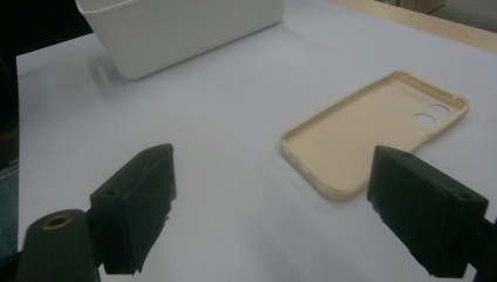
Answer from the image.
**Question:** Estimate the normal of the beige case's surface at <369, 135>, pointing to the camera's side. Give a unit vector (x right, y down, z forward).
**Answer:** x=-0.11, y=-0.66, z=-0.74

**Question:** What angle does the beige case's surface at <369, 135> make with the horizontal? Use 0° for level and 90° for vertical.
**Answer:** 0 degrees

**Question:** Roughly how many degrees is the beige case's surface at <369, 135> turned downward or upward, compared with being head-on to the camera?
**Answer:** upward by 44 degrees

